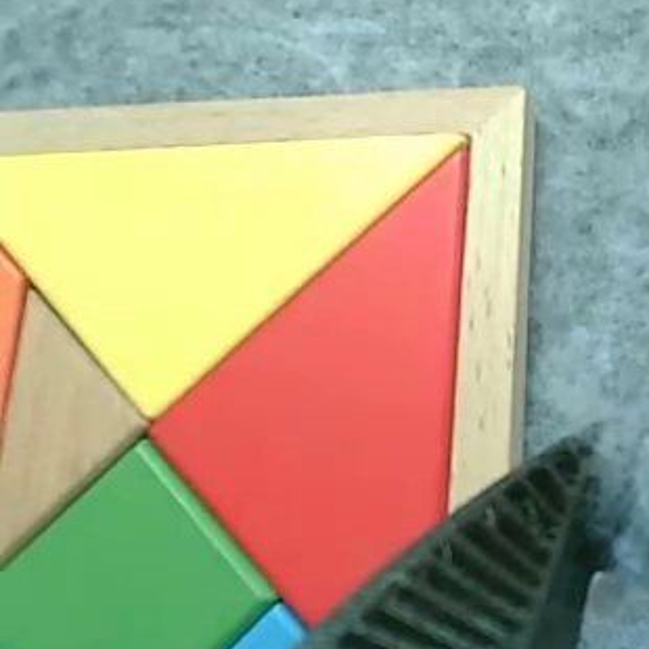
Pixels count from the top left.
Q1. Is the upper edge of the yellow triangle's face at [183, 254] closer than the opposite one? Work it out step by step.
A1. Normal (right, down, forward): (-0.38, -0.29, -0.88)
Result: no

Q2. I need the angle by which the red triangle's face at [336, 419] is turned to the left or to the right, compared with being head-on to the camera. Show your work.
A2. Normal (right, down, forward): (-0.37, -0.27, -0.89)
Result: 22° to the left

